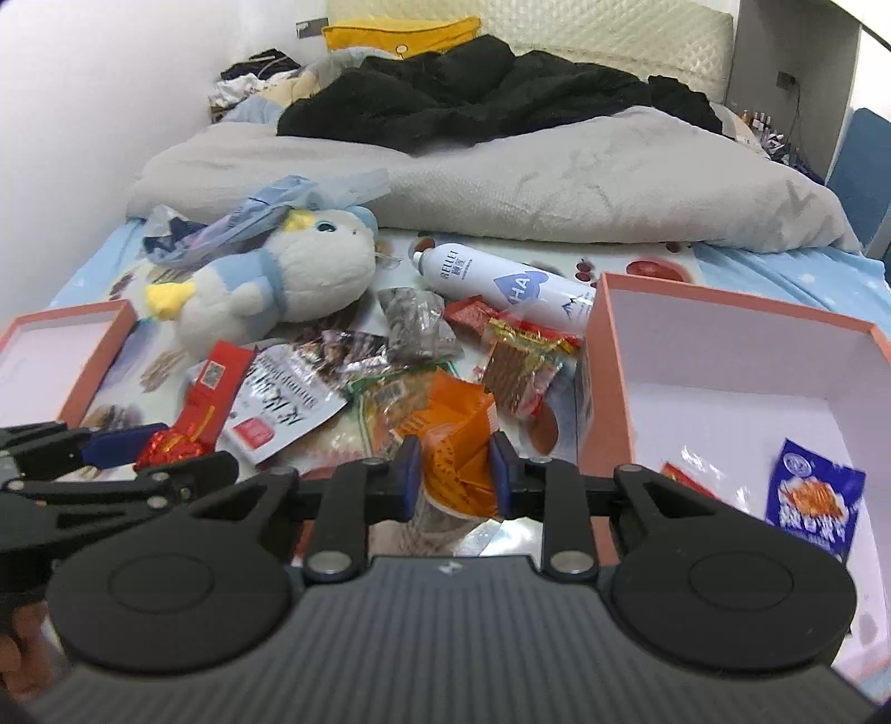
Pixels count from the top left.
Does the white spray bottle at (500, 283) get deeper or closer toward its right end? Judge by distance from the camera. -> closer
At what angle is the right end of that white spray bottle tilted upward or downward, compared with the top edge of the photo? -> down by 18°
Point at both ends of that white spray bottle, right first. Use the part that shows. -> (591, 314) and (407, 254)
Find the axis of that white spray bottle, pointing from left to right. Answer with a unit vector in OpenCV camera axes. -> x=0.84, y=0.36, z=-0.40
